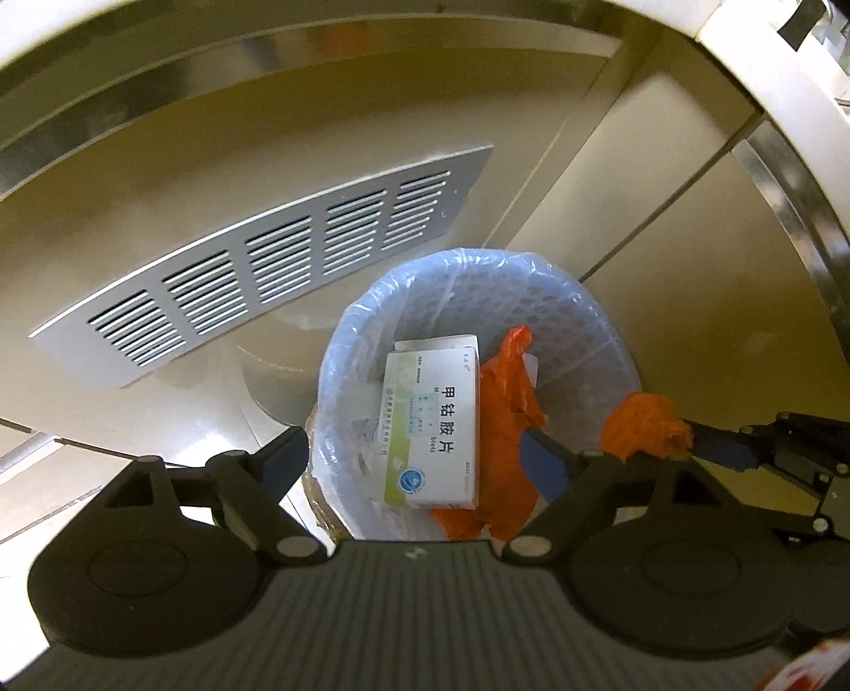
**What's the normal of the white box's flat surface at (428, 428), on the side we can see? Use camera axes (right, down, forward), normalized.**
(-0.22, -0.56, -0.80)

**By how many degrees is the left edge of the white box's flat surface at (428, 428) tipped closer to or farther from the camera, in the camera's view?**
Farther by 13°.

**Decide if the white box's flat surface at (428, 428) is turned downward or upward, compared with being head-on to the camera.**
Up.

